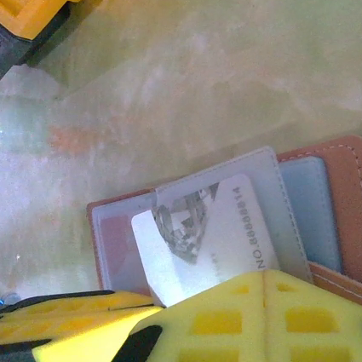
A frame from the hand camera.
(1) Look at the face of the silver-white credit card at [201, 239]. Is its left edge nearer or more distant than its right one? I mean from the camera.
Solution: more distant
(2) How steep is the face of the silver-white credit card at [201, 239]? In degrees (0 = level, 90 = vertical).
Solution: 9 deg
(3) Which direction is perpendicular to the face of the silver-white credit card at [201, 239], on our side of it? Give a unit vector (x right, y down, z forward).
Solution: (-0.70, 0.06, -0.71)
